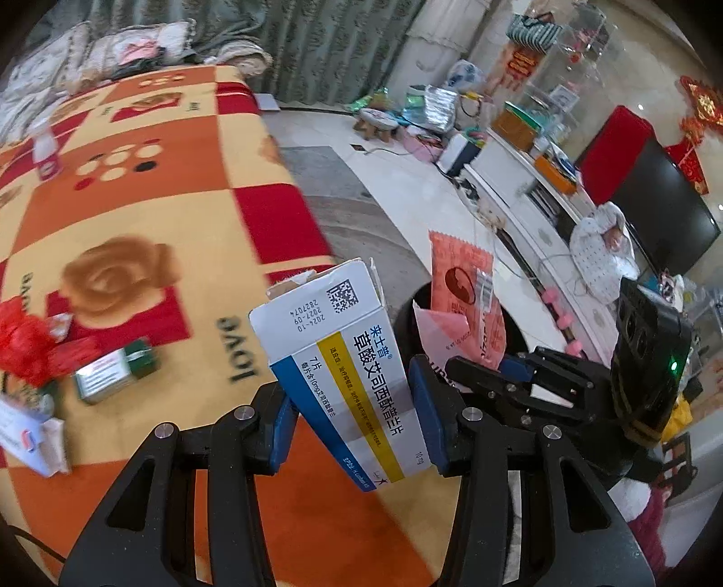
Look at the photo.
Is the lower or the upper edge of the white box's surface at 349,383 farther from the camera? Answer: The lower edge.
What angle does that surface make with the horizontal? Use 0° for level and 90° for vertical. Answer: 50 degrees.
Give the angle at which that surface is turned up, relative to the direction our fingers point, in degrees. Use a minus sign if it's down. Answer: -3
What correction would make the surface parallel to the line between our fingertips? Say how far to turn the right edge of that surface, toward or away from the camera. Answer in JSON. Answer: {"turn": "toward", "degrees": 16}
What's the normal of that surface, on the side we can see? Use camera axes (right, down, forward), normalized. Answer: (0.29, 0.29, -0.91)
